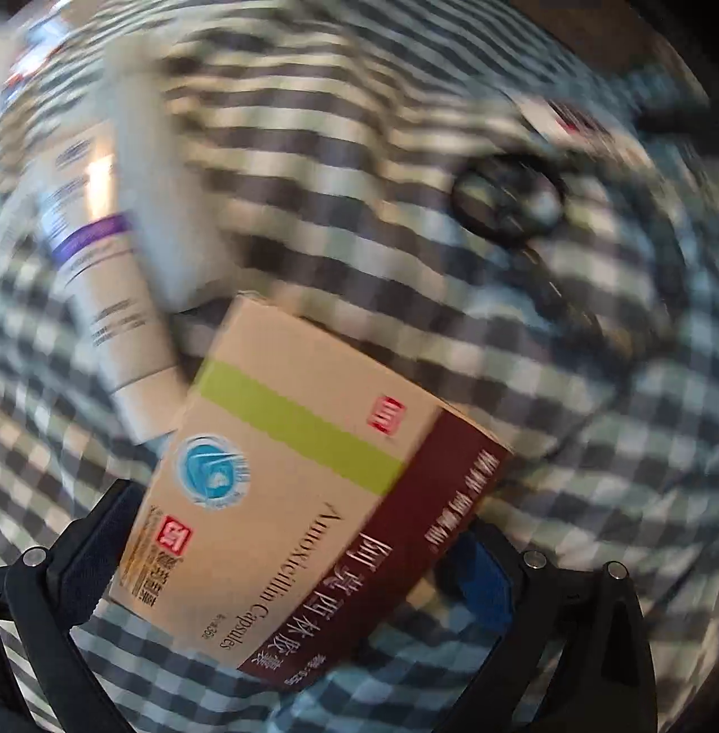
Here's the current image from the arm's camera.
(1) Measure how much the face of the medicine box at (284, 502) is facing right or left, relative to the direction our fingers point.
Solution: 9 deg left.
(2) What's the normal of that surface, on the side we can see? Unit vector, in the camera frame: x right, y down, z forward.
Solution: x=0.09, y=0.03, z=-1.00
